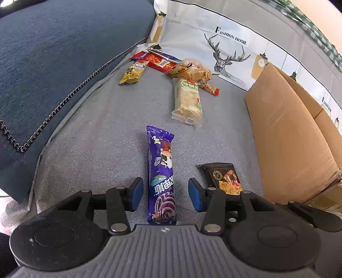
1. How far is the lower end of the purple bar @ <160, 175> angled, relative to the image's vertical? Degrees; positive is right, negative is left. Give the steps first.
Ends: lower <161, 225>; upper <161, 125>
Result: 0
